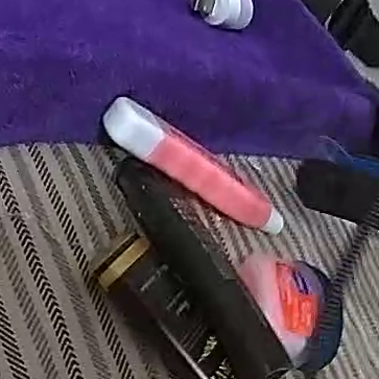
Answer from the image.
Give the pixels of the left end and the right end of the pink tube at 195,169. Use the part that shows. 106,112 and 281,230
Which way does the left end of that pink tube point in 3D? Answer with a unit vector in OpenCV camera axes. x=-0.65, y=-0.38, z=-0.66
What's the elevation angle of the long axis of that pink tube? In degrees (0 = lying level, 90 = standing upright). 13°
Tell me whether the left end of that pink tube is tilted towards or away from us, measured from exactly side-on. towards
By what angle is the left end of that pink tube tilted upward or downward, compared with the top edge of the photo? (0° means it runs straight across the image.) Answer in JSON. {"direction": "up", "degrees": 34}
